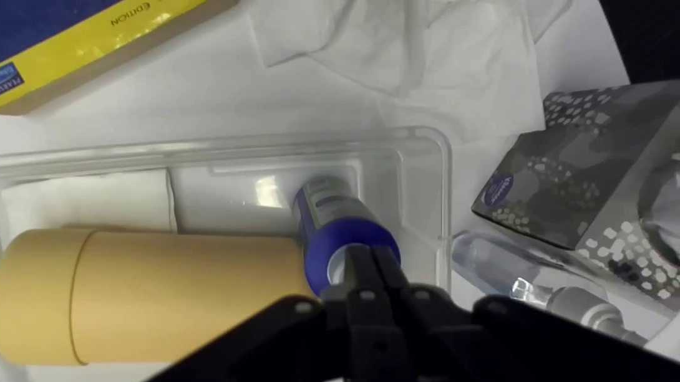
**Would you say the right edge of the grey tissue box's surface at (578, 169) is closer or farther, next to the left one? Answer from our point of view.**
Closer

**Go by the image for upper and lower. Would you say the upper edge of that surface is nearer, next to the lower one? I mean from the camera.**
No

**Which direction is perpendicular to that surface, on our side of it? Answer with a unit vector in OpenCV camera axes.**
[-0.83, -0.50, -0.25]

